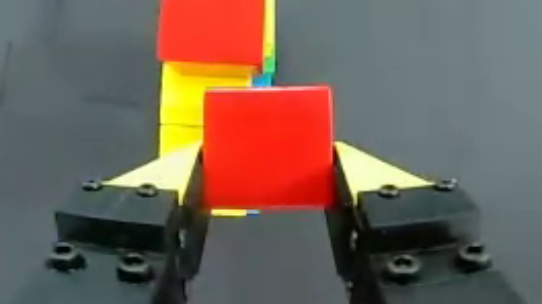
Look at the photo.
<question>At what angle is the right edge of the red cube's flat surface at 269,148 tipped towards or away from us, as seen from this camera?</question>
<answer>0 degrees</answer>
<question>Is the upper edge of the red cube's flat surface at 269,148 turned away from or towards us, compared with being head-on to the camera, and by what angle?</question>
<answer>7 degrees towards</answer>
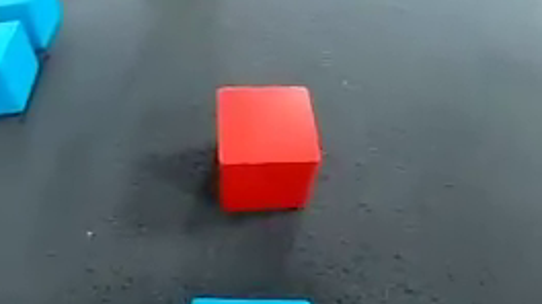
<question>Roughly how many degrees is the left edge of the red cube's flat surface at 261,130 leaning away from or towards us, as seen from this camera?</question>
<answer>5 degrees towards</answer>
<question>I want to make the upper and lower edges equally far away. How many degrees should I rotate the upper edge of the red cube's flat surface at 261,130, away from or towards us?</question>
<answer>turn it 38 degrees towards us</answer>
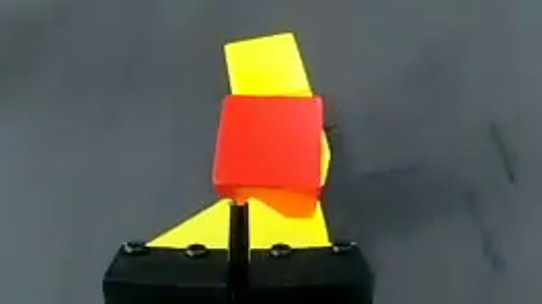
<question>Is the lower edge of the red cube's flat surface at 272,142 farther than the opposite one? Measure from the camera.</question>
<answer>no</answer>
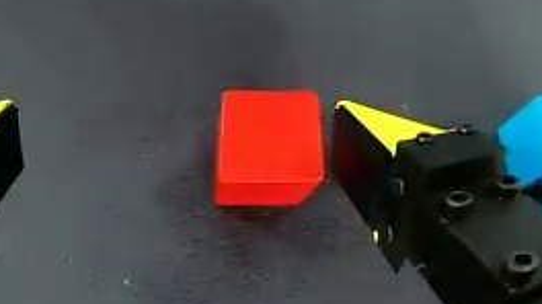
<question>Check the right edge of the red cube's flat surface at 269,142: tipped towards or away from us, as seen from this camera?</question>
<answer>away</answer>
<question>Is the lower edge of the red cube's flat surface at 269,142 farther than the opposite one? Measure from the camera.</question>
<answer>no</answer>
